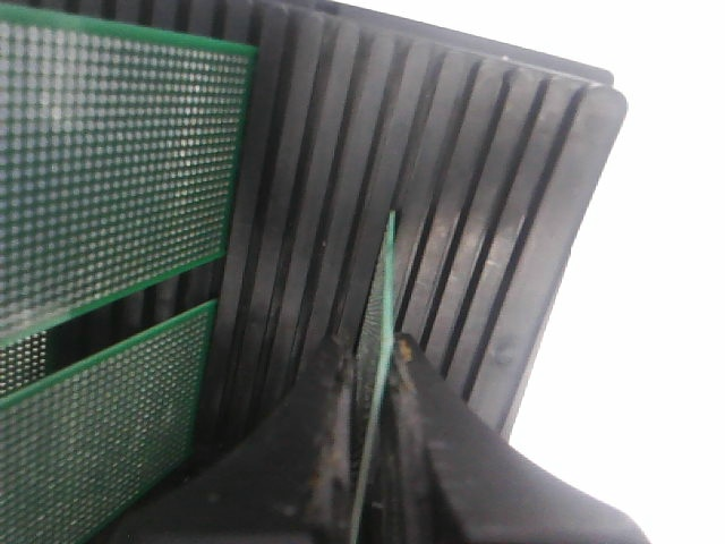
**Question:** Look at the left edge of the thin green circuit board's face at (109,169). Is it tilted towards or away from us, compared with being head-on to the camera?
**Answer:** towards

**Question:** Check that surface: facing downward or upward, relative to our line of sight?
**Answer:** down

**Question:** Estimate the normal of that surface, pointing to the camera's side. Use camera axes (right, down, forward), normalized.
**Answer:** x=0.90, y=0.34, z=-0.27

